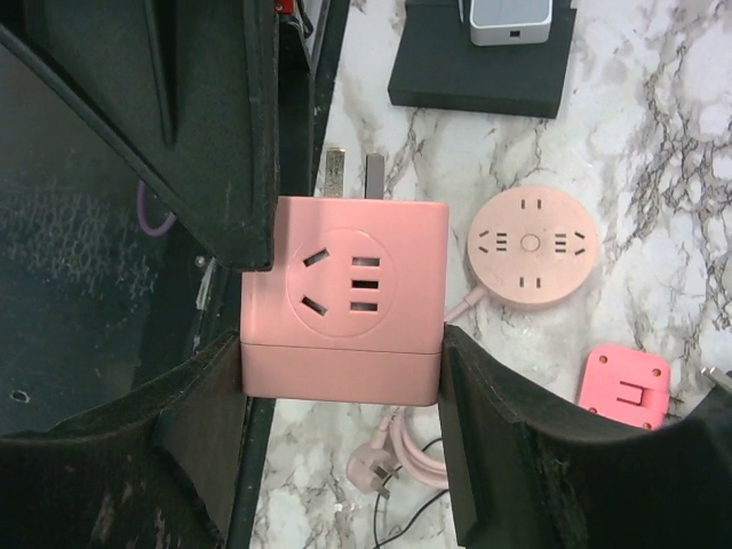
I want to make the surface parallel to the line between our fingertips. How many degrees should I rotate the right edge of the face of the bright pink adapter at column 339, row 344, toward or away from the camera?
0°
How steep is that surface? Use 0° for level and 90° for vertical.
22°
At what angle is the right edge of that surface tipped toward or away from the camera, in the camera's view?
4° toward the camera
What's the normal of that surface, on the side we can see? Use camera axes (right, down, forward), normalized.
x=-0.01, y=0.06, z=-1.00
